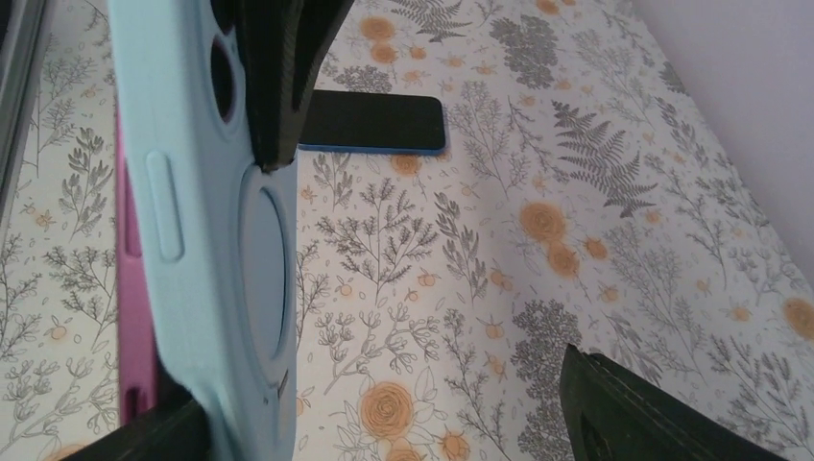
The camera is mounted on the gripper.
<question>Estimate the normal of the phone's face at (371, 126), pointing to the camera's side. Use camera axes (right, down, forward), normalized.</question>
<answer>x=0.13, y=-0.44, z=-0.89</answer>
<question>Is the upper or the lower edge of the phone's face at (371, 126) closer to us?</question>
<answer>Lower</answer>
